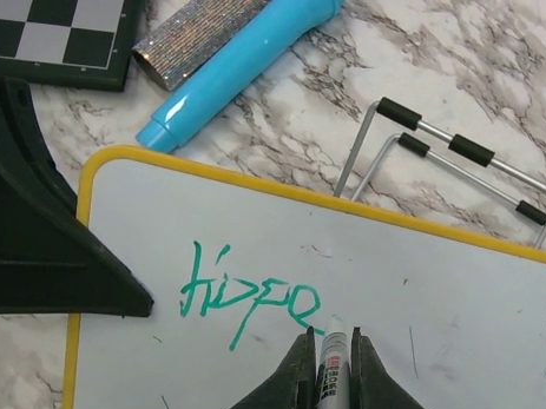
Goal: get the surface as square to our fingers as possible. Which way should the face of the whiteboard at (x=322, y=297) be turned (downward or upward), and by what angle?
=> turn it 33° down
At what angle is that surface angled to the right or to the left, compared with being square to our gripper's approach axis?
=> 6° right
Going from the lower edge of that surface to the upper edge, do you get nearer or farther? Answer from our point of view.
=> nearer
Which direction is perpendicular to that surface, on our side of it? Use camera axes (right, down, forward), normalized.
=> x=-0.09, y=0.12, z=-0.99
